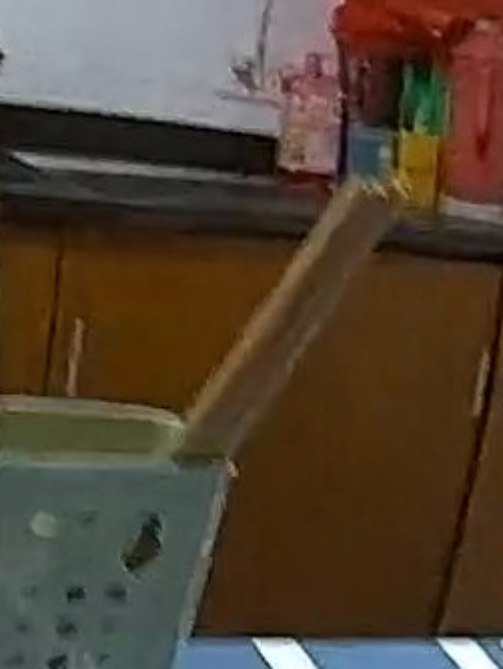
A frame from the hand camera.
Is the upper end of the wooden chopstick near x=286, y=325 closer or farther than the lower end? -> closer
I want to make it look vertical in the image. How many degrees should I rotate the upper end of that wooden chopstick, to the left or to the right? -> turn it 34 deg to the left
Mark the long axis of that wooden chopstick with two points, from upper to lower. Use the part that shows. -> x=376, y=183 and x=189, y=463
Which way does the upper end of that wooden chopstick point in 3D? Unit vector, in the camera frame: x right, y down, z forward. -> [0.55, -0.78, -0.31]
